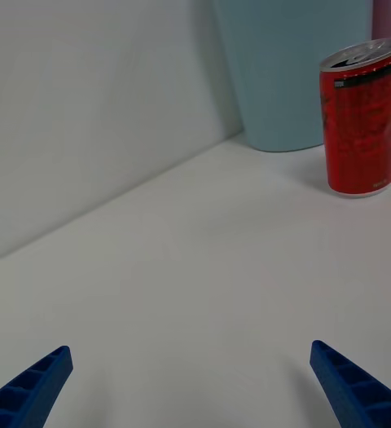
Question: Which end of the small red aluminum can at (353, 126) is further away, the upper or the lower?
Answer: lower

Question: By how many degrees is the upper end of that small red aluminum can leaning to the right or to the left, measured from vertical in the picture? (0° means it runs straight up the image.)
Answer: 4 deg left

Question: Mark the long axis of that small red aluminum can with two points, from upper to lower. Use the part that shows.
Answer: (347, 47) and (358, 195)

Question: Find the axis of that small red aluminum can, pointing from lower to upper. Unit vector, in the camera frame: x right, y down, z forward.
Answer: x=-0.35, y=-0.82, z=-0.45

